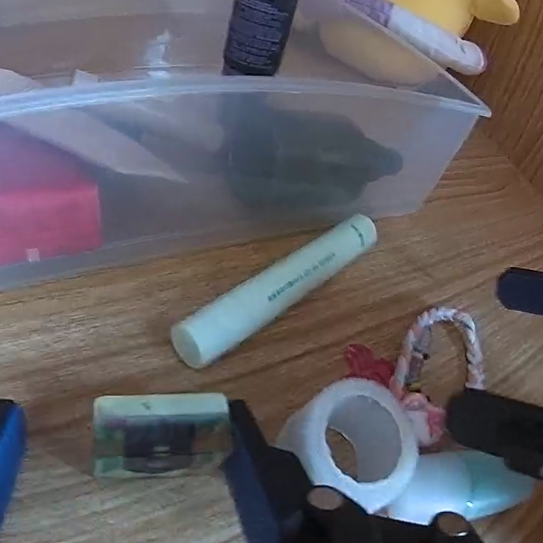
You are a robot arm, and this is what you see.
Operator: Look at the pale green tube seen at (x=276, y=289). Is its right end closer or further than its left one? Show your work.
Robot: Ends: right (x=372, y=221); left (x=177, y=355)
Axis, left to right (right, down, forward): x=0.64, y=-0.40, z=0.65
Result: Further.
